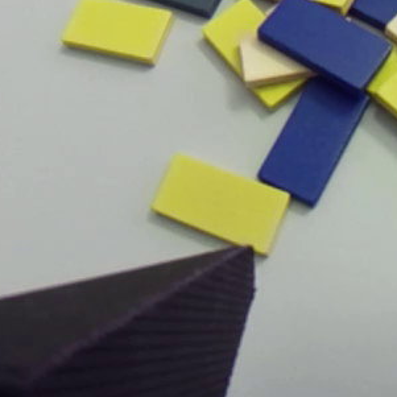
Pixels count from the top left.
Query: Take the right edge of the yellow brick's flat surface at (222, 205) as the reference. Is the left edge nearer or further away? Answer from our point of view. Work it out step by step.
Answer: Normal (right, down, forward): (-0.25, -0.25, -0.94)
Result: Further away
